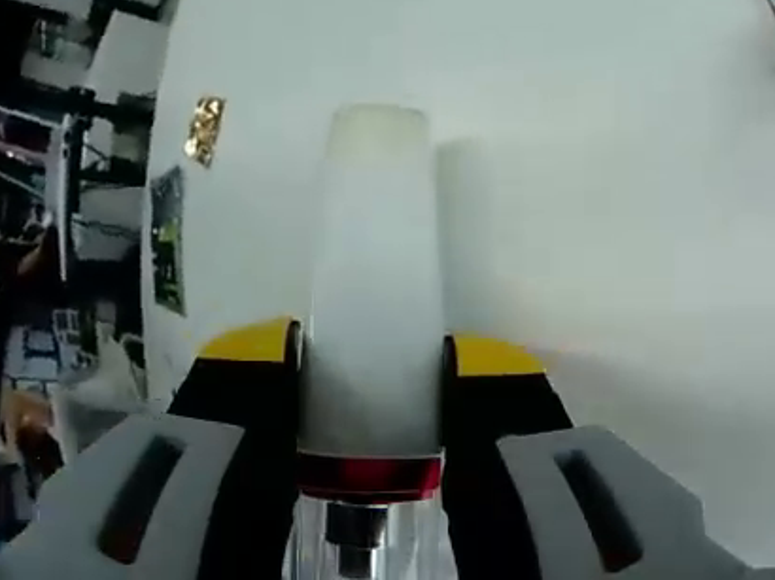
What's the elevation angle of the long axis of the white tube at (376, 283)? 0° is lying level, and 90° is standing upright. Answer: 16°
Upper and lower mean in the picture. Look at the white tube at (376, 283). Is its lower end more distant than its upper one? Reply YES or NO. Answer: NO
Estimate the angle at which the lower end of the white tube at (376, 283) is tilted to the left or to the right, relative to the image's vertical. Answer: to the left by 1°
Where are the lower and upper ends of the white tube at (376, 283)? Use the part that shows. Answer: (373, 457) and (378, 107)
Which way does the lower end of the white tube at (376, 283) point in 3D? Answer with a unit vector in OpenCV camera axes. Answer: x=0.00, y=0.97, z=-0.24
